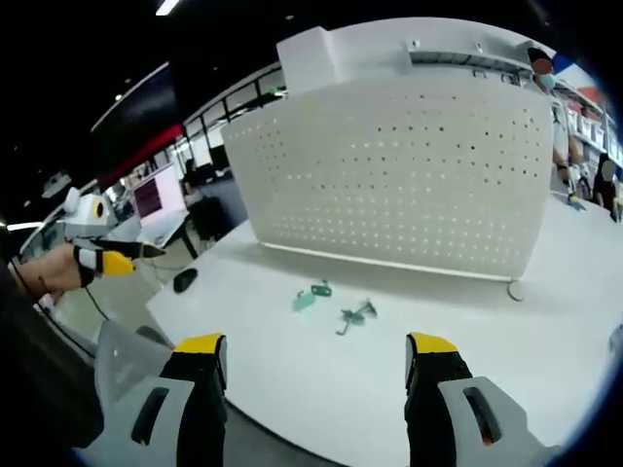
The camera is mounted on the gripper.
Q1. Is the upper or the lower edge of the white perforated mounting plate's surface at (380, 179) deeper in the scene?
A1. The lower edge.

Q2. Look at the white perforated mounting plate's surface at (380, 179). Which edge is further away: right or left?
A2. The left edge.

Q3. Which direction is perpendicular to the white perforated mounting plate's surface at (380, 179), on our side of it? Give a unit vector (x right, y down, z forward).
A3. [-0.49, 0.52, -0.70]

